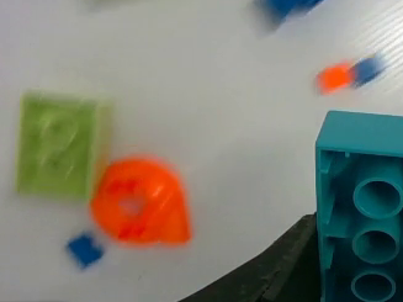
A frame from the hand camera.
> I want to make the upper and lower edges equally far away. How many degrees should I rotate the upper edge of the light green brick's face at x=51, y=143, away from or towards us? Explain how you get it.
Normal (right, down, forward): (-0.15, 0.11, -0.98)
Result: Turn it 6 degrees away from us
